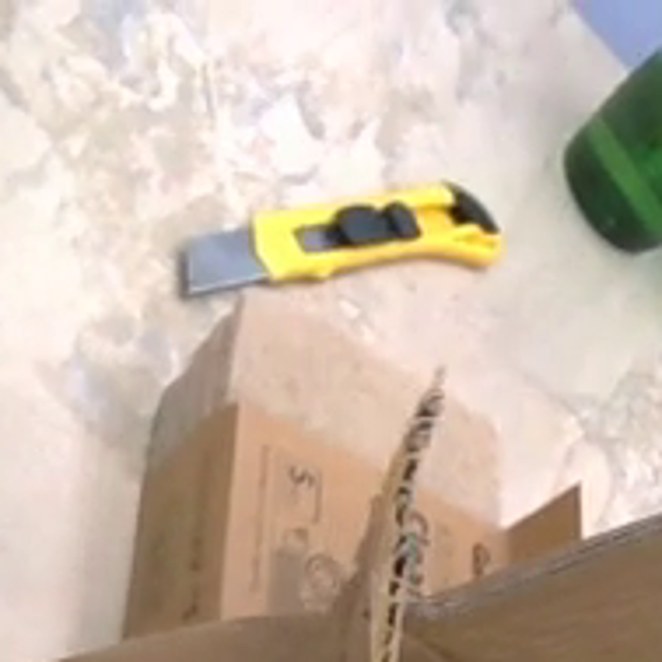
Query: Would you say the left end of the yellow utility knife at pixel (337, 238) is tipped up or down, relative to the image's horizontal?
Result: down
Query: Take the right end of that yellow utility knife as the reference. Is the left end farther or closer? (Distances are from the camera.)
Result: closer
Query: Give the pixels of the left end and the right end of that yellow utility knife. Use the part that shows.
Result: (178, 267) and (496, 210)
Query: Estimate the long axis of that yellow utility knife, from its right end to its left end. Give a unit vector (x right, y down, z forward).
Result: [-0.68, 0.16, -0.71]
